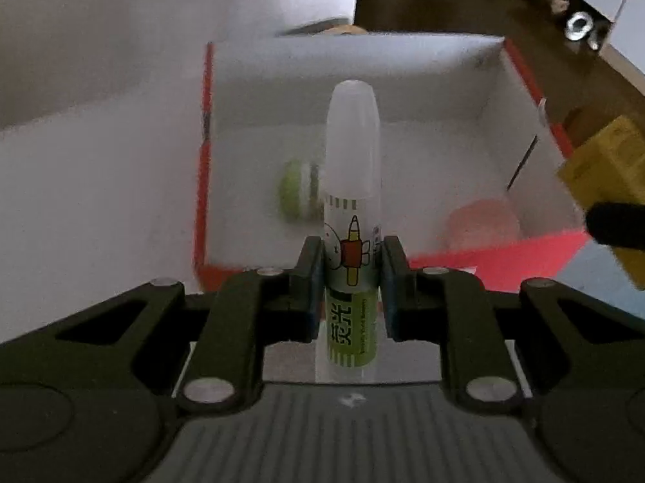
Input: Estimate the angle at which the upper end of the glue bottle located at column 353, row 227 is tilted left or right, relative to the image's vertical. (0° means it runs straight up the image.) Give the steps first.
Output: Ends: upper column 353, row 80; lower column 352, row 372
Result: 0°
